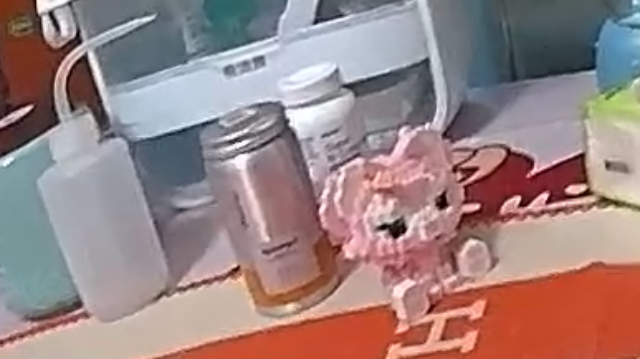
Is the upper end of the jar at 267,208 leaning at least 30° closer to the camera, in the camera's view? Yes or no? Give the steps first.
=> Ends: upper 234,110; lower 302,307
Axis, lower to upper (right, down, forward): (-0.32, -0.91, -0.26)
Result: no
